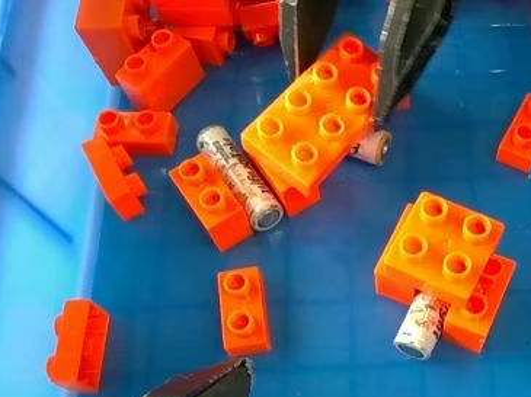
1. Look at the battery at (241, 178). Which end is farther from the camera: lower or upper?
the upper end
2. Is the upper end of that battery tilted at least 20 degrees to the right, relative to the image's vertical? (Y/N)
N
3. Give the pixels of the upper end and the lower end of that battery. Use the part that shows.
(205, 127) and (275, 225)
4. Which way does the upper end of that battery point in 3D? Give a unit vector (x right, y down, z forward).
(-0.50, -0.70, 0.52)
